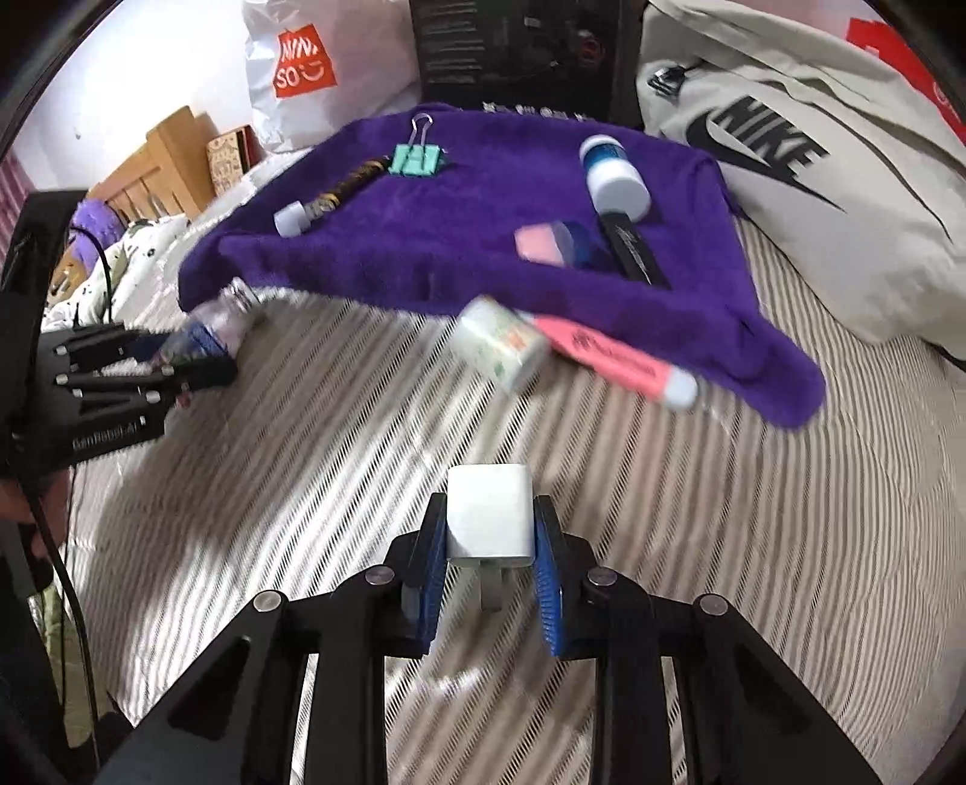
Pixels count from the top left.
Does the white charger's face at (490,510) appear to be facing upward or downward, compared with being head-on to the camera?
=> Up
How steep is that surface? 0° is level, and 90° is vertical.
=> 6°
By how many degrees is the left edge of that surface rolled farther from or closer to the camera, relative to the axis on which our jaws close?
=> 4° farther
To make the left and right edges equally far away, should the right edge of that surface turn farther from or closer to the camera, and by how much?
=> Turn it 4° farther from the camera
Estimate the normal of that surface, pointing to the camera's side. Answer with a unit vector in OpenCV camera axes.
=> (-0.08, -0.59, -0.80)
